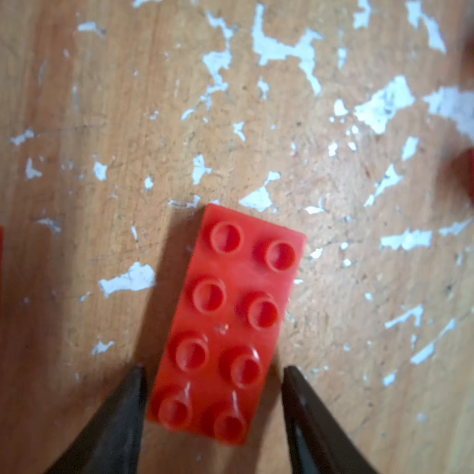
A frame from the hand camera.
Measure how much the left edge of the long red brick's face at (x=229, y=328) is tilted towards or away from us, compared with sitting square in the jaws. away from us by 1 degree
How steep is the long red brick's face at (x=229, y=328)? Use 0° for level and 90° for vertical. 5 degrees
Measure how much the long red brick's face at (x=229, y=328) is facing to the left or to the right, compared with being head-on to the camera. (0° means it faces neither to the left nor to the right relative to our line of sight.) to the right by 3 degrees
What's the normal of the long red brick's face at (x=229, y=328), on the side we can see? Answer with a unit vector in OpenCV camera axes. x=0.07, y=0.06, z=-1.00
